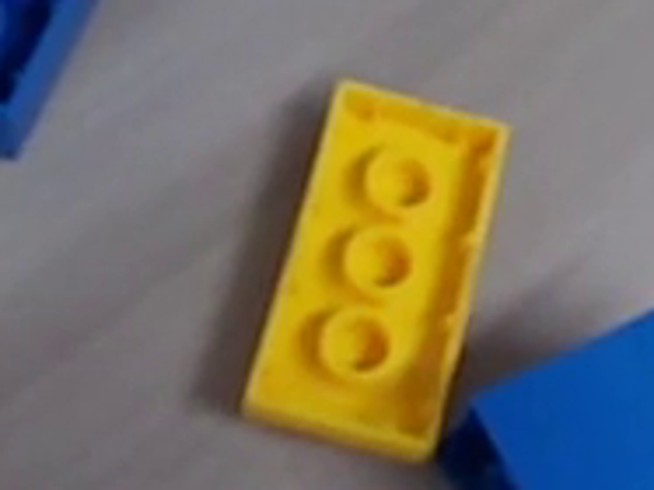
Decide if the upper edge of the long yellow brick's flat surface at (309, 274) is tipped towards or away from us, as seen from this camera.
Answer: Away.
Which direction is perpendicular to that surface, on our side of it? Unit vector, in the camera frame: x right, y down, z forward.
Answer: x=0.11, y=-0.40, z=-0.91
